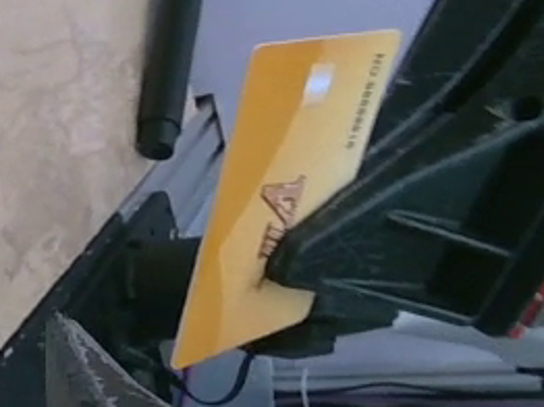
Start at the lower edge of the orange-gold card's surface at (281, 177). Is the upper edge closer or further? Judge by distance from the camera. Closer.
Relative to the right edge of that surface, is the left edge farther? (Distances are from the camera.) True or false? False.
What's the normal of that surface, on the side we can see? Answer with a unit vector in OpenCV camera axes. x=0.74, y=0.43, z=-0.52
